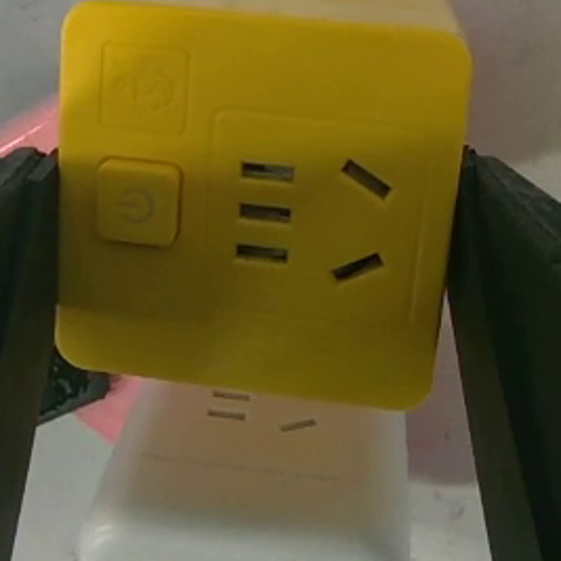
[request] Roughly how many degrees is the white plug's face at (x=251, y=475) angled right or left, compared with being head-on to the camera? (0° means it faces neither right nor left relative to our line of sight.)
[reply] 5 deg right
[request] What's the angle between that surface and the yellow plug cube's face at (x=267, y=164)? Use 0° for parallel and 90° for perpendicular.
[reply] 80 deg
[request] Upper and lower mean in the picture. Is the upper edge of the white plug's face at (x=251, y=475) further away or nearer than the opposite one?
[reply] further away
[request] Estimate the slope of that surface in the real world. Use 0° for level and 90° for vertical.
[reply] 86 deg
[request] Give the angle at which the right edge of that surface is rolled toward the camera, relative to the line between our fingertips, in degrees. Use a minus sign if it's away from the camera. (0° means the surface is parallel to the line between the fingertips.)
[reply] -4
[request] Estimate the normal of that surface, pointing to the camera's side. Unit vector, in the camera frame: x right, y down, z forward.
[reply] (0.07, -0.84, -0.54)
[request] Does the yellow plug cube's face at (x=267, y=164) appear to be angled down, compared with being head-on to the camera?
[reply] yes
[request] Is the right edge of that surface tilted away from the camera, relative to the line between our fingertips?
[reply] no
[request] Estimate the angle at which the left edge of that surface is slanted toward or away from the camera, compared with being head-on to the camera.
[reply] 9 deg away from the camera
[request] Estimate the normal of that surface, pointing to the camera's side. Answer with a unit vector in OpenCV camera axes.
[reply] (-0.15, 0.37, -0.92)
